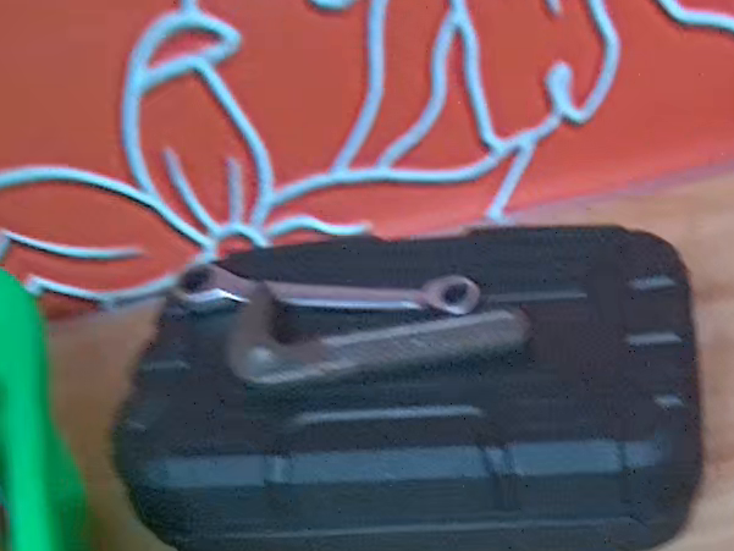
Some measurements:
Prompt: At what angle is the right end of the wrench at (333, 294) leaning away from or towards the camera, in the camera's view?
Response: 25° towards

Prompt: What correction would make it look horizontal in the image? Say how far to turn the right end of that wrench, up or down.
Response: turn it 3° up

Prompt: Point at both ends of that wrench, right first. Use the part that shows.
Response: (481, 303) and (170, 285)

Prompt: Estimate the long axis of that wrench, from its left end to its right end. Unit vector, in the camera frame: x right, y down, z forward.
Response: (0.92, -0.01, -0.39)

